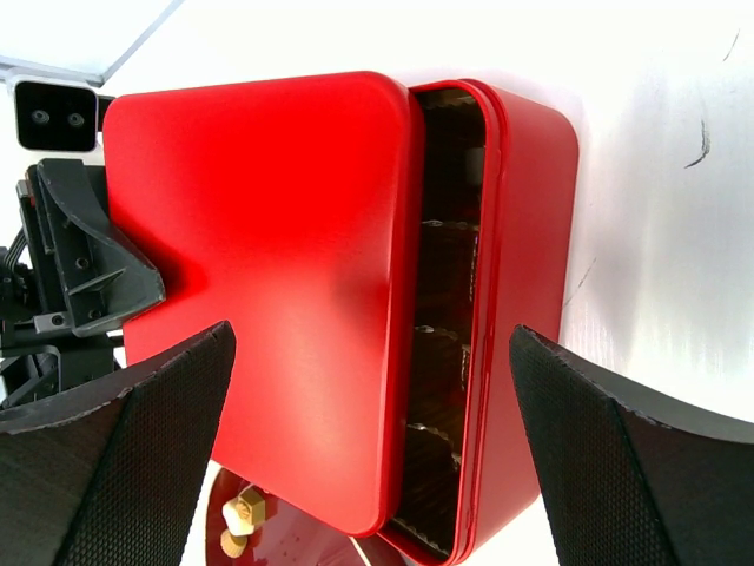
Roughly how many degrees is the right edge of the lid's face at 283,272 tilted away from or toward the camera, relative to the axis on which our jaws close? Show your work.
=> Normal (right, down, forward): x=-0.53, y=0.16, z=-0.83
Line between the fingertips: x=1.00, y=0.01, z=0.00
Result: toward the camera by 32 deg
